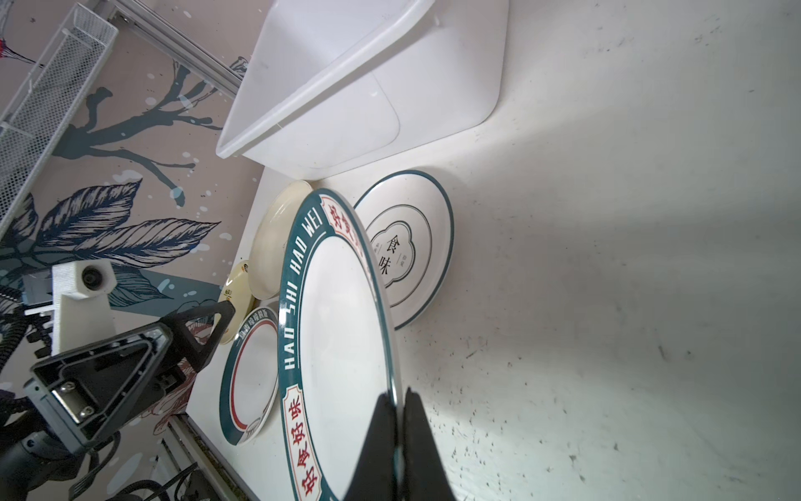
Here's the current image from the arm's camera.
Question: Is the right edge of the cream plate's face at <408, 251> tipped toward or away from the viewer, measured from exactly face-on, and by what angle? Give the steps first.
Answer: Normal (right, down, forward): (-0.63, -0.33, -0.71)
Result: Toward by 40 degrees

